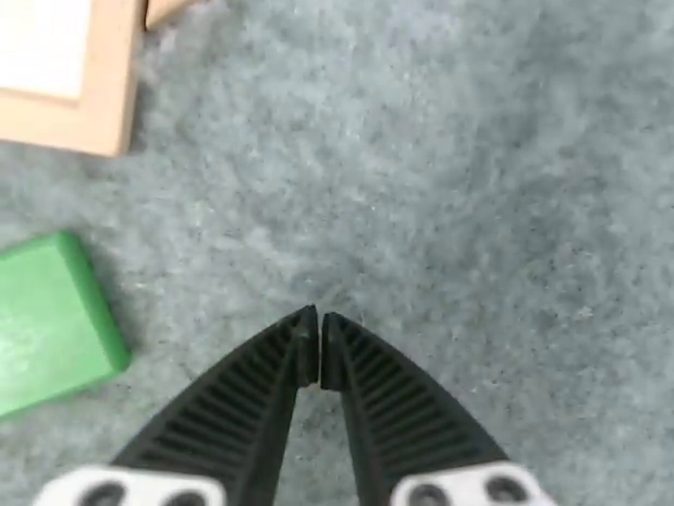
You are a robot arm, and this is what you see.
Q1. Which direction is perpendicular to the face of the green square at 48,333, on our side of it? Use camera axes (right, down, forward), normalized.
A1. (0.13, 0.06, -0.99)

